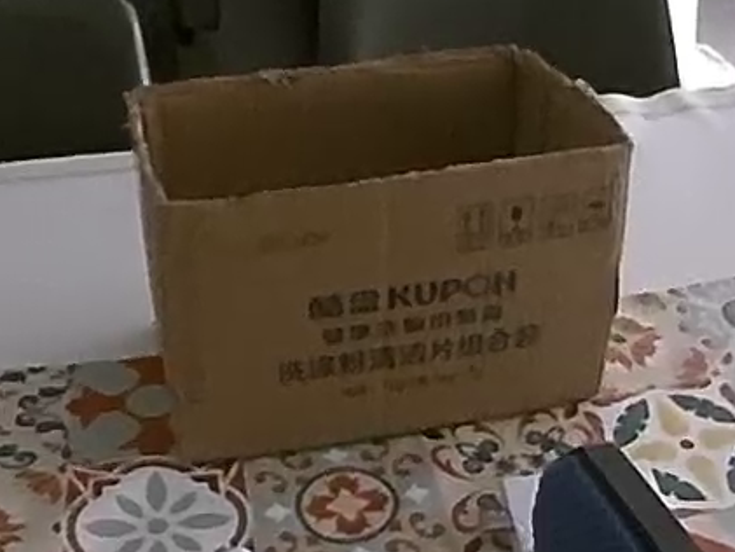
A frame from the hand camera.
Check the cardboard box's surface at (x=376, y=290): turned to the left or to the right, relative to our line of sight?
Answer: right
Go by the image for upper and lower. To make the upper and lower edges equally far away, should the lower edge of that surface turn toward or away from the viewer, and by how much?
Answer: turn it toward the viewer by 34°
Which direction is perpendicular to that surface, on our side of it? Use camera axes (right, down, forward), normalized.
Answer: (0.23, 0.52, -0.82)
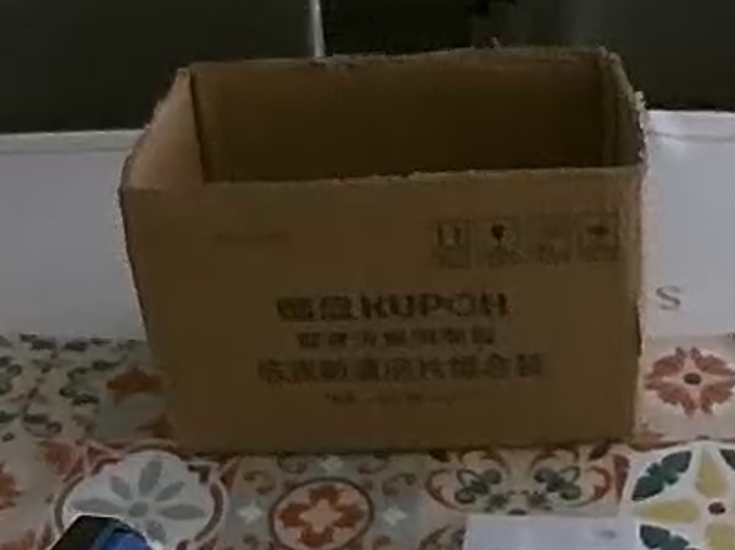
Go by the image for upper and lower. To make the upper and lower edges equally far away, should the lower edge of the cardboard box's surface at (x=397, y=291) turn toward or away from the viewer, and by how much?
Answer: turn it toward the viewer by 34°
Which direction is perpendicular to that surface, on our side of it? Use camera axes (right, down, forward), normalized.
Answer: (-0.10, 0.55, -0.83)
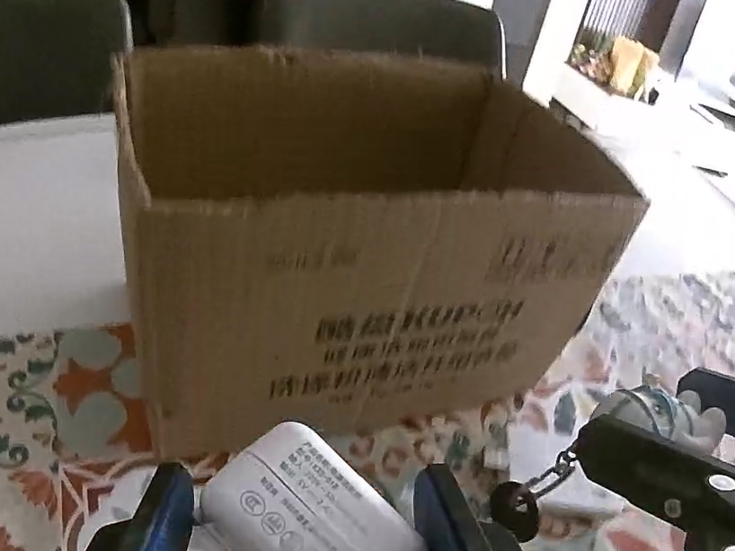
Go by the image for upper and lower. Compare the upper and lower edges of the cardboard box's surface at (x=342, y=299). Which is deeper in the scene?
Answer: lower
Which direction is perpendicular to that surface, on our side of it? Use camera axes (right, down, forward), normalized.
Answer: (0.36, 0.68, -0.64)
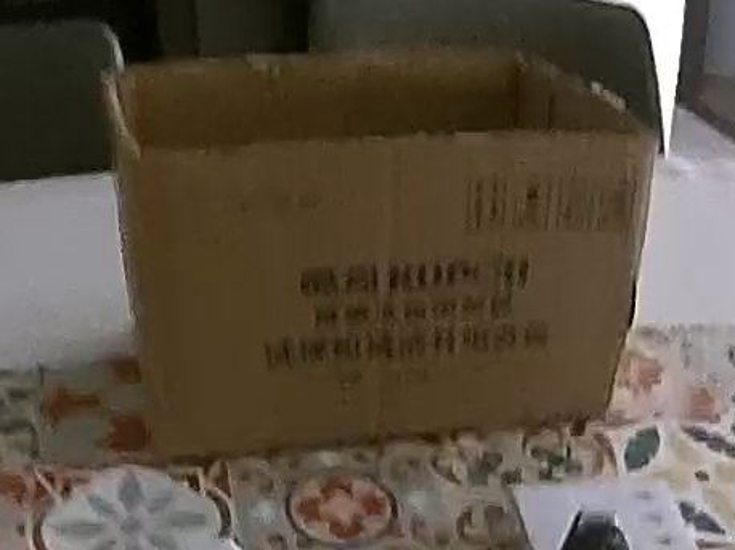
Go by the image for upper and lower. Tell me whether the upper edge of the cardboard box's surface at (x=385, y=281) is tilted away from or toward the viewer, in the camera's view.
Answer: toward
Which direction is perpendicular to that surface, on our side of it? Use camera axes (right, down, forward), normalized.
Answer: (0.24, 0.46, -0.85)
